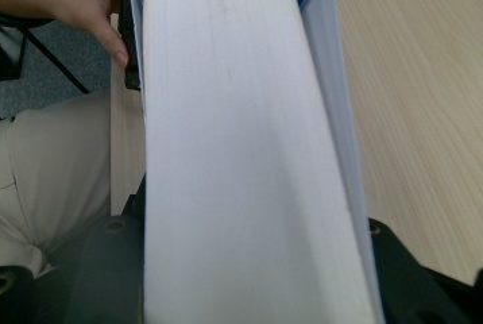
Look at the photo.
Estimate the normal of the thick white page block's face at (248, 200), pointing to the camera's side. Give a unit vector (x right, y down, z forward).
(0.08, -0.31, -0.95)

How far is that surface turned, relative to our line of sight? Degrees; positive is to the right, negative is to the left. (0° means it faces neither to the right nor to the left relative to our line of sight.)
6

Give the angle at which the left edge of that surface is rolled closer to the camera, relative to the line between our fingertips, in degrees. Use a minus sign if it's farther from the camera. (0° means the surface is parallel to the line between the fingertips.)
-4

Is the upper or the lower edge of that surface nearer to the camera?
Lower

